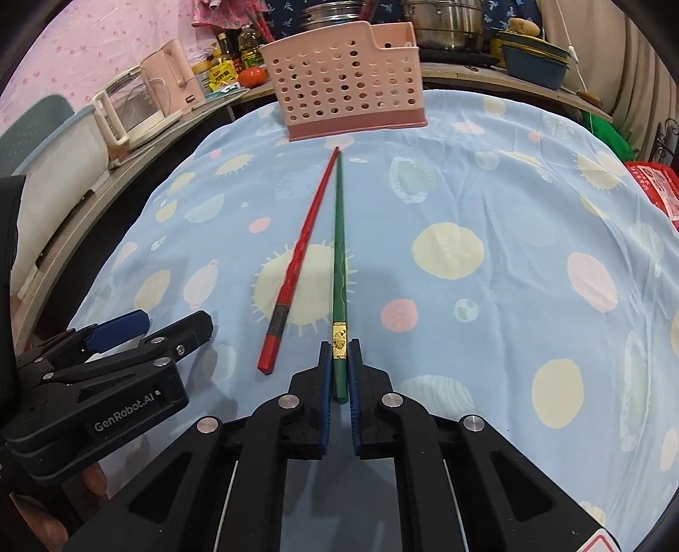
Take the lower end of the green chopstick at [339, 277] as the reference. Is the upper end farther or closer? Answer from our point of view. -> farther
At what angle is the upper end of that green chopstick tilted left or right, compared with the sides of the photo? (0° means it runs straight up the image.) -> 0 degrees
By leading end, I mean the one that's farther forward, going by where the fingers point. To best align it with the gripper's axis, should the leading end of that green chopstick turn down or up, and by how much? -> turn it 37 degrees down
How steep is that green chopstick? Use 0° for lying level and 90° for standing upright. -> 2 degrees
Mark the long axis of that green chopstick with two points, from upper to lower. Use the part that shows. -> [339, 151] and [340, 403]
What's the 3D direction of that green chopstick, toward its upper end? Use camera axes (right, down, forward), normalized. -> (0.00, -0.76, 0.65)
